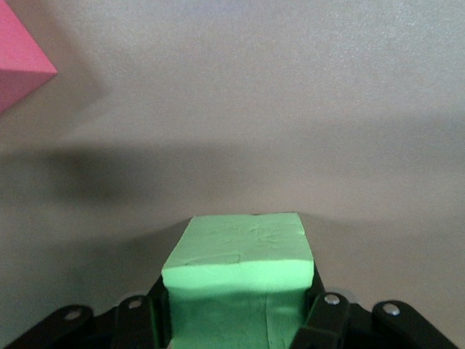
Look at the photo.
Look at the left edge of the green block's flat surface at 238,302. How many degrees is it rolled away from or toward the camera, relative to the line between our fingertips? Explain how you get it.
Normal (right, down, forward): x=-0.11, y=0.19, z=-0.98
Line between the fingertips: x=1.00, y=-0.01, z=-0.09
Result: 1° away
